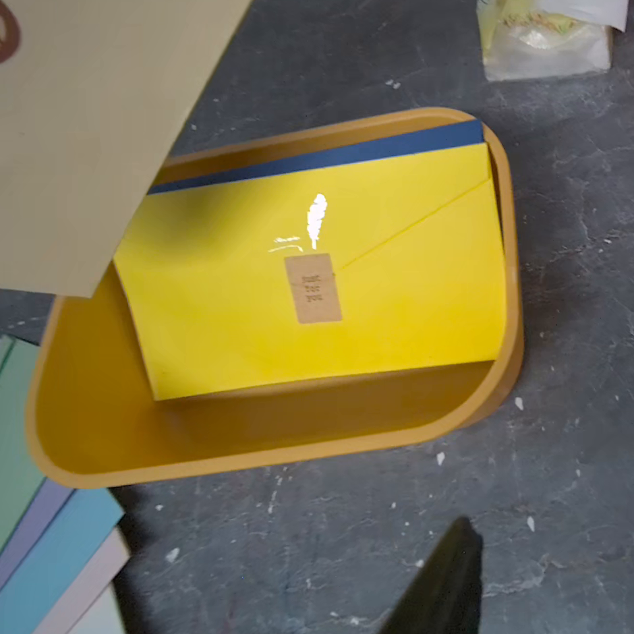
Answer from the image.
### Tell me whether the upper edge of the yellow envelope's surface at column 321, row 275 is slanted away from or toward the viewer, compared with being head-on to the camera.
Toward the viewer.

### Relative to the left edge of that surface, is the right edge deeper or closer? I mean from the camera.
Closer.

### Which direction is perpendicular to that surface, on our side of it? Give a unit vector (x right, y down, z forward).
x=-0.51, y=0.33, z=-0.79

